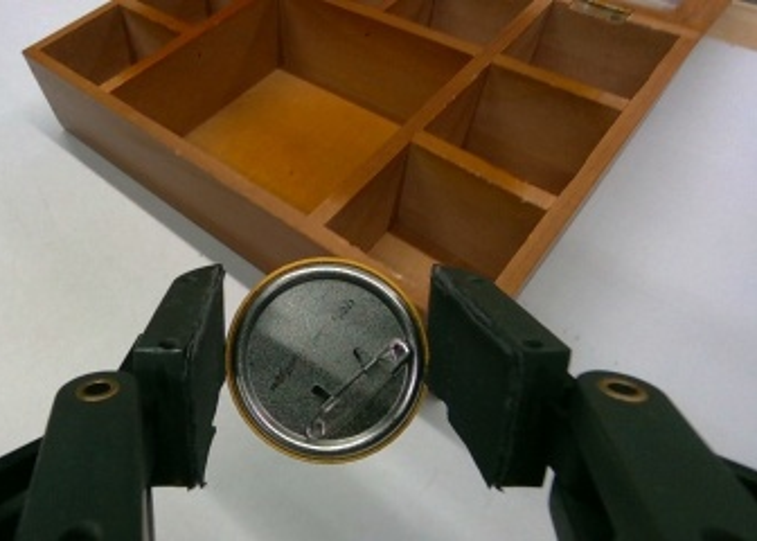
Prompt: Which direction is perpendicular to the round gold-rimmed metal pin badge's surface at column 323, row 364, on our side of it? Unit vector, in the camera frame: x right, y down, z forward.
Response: x=0.08, y=-0.25, z=-0.96

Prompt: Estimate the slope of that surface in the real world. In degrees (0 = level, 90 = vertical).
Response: 20 deg

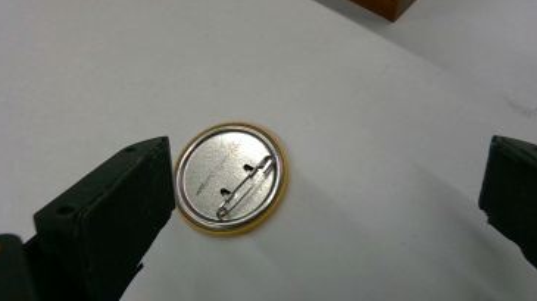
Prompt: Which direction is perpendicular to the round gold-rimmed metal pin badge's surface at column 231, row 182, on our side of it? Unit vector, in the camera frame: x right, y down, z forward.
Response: x=-0.18, y=-0.38, z=-0.91

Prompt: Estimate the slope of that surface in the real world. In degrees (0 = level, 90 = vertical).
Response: 1 deg

